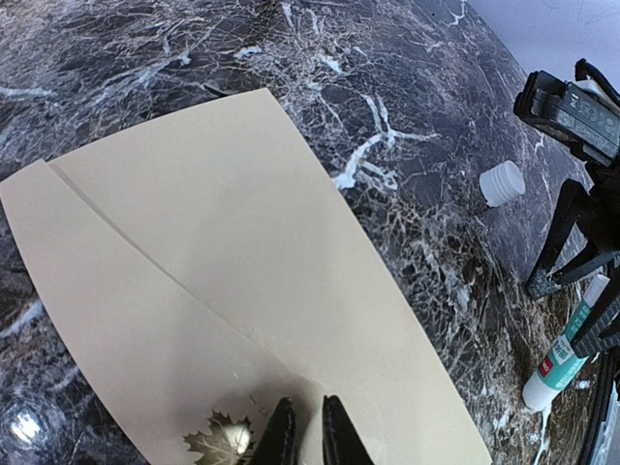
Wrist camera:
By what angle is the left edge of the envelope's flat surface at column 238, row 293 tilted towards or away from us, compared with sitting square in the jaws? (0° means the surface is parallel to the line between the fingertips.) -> Towards by 27 degrees
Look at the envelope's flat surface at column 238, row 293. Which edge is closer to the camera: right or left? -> Left
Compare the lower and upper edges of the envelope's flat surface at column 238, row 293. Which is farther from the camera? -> Upper
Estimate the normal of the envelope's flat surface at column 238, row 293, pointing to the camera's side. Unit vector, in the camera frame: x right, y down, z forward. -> [0.46, -0.30, -0.83]
